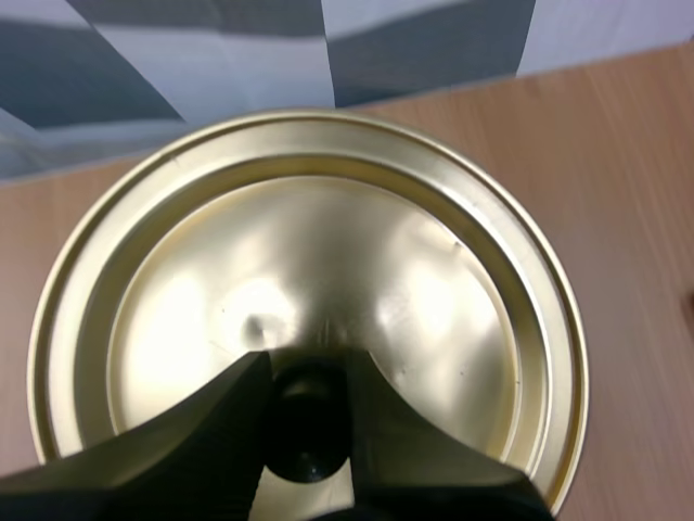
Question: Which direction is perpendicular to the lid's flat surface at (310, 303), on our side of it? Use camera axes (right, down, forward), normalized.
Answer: [-0.03, -0.03, -1.00]

